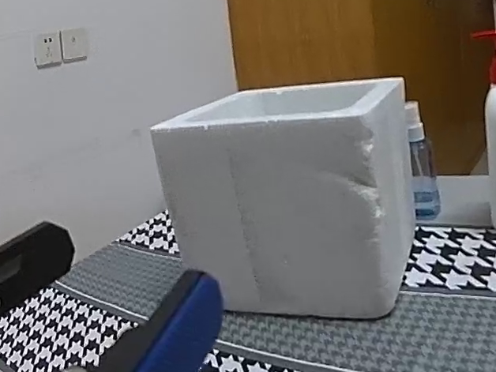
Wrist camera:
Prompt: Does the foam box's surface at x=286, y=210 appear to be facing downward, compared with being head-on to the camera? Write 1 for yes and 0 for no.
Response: 1

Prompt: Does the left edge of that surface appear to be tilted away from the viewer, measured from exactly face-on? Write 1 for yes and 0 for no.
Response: 1

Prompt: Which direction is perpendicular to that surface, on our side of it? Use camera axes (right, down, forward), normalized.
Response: (-0.40, 0.34, -0.85)

